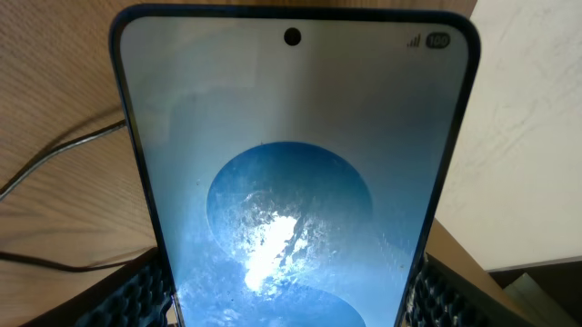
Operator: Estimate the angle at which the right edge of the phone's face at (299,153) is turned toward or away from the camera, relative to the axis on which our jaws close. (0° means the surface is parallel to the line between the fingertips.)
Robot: Toward the camera by 2°
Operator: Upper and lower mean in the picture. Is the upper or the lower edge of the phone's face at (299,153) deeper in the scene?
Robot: The lower edge
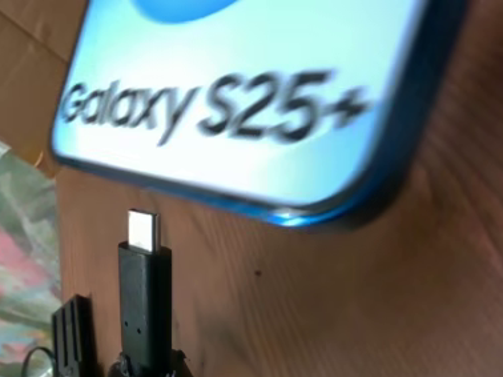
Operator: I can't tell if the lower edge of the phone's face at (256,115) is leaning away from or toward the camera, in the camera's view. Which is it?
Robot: Toward the camera
